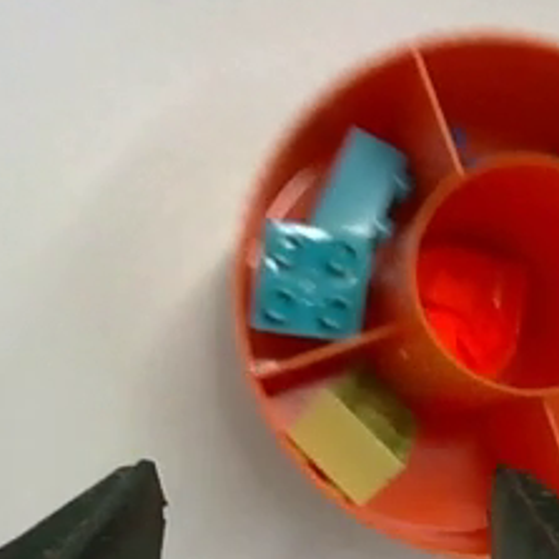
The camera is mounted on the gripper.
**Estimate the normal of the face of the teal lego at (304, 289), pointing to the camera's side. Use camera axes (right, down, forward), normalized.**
(0.04, -0.11, -0.99)

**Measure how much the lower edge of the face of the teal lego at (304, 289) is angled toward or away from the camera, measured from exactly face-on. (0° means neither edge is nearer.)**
Toward the camera by 6°

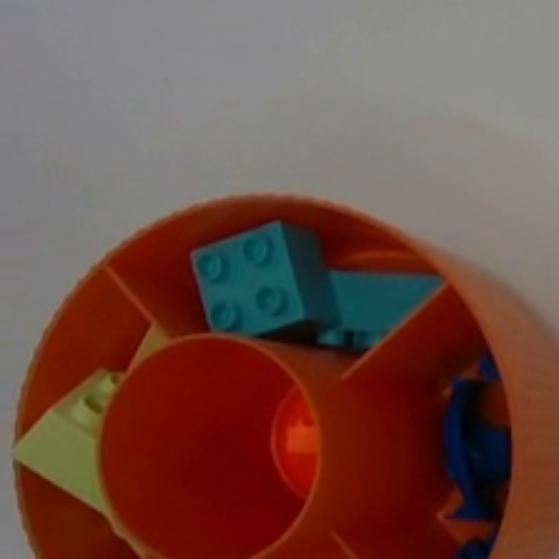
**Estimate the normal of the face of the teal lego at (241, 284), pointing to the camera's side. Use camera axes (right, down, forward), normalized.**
(-0.58, -0.13, -0.80)

